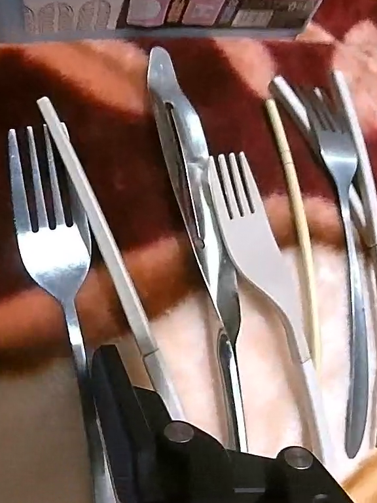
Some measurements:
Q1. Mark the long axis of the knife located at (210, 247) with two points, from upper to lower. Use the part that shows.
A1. (149, 49) and (240, 452)

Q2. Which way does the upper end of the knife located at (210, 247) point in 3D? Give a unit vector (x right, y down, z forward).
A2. [-0.22, -0.97, 0.12]

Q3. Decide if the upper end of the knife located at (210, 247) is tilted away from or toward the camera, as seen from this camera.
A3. away

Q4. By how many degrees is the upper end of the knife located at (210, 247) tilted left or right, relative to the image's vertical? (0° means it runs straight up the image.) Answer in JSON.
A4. {"direction": "left", "degrees": 13}

